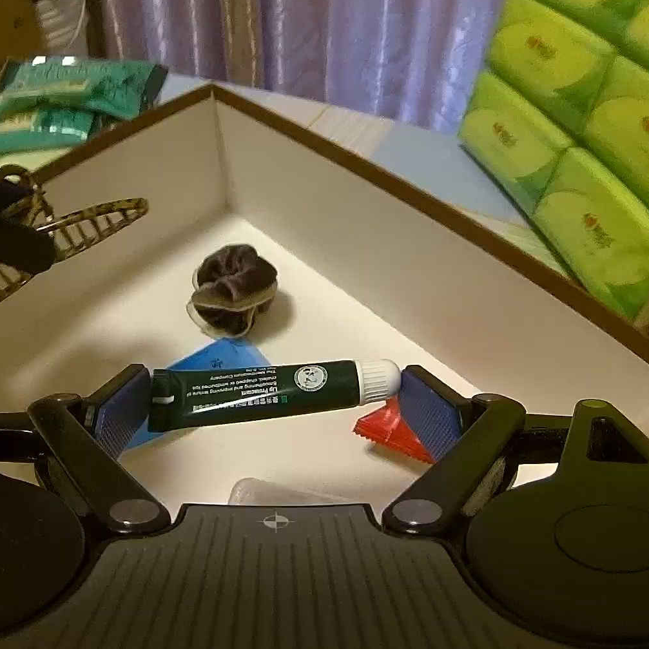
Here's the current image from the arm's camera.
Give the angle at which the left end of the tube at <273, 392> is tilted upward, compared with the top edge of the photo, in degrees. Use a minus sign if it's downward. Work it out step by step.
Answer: Ends: left <145, 406>; right <400, 373>
Result: -7
